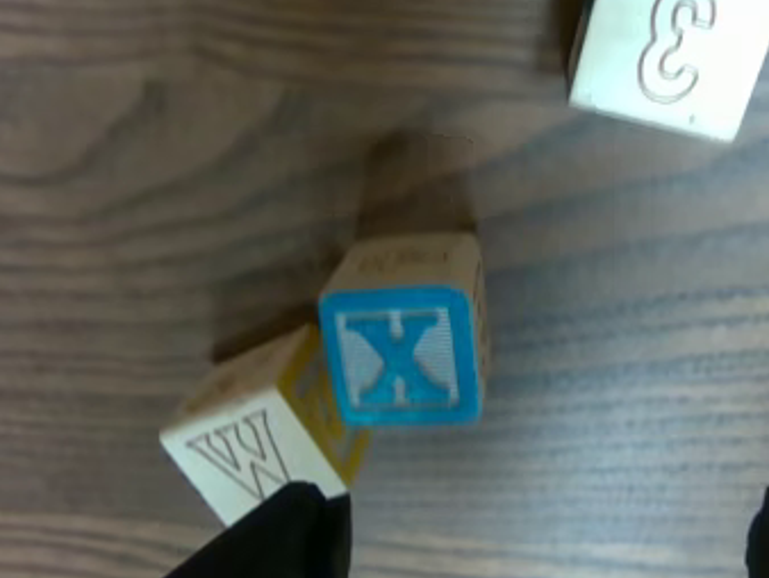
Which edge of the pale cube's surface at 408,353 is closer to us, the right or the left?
Right.
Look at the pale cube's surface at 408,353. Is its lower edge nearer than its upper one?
No.
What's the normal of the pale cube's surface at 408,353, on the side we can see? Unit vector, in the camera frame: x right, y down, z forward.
x=-0.18, y=0.41, z=-0.90
